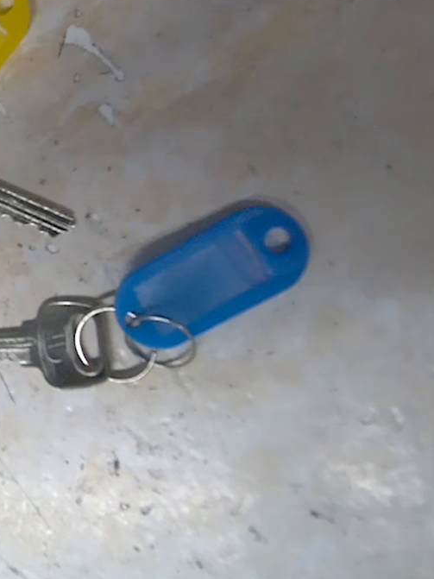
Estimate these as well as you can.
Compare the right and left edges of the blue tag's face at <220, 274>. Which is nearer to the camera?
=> left
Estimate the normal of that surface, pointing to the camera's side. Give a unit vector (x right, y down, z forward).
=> (0.24, 0.06, -0.97)
